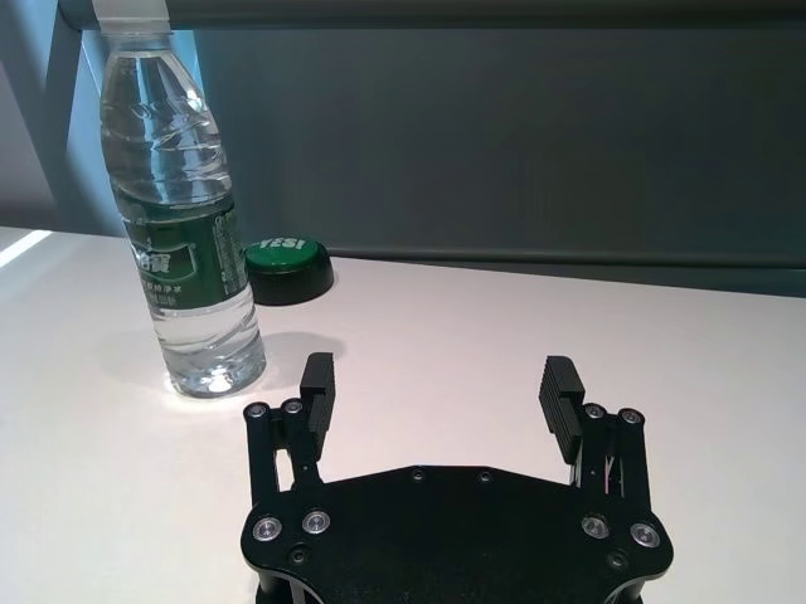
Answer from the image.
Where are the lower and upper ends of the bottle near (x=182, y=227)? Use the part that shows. (x=221, y=395) and (x=139, y=33)
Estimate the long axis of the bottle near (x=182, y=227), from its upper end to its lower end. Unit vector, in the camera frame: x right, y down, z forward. x=0.01, y=0.89, z=0.46
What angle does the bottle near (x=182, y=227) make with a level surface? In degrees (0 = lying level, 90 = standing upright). 87°
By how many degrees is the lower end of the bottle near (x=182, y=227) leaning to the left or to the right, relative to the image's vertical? 13° right
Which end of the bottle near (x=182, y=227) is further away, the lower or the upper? Lower
